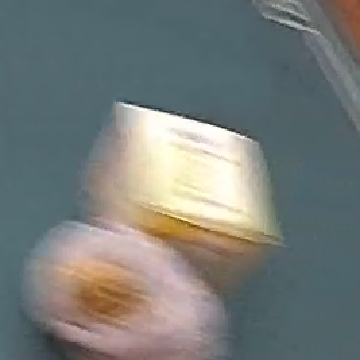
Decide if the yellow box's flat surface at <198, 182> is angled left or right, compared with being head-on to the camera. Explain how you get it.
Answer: Normal (right, down, forward): [0.40, -0.63, -0.67]
Result: Right
